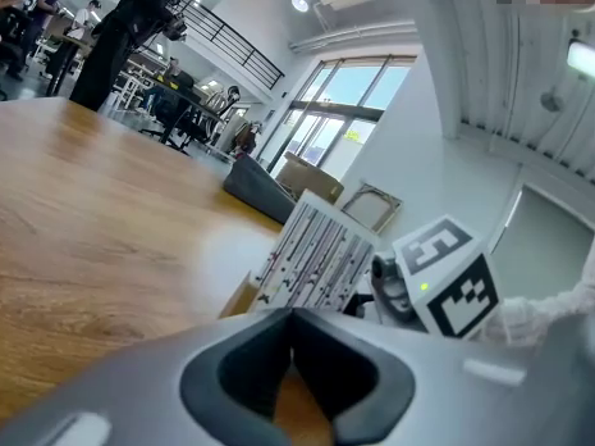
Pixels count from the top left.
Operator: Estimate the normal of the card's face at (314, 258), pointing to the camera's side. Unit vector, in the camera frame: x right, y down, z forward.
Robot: x=0.01, y=-0.05, z=-1.00
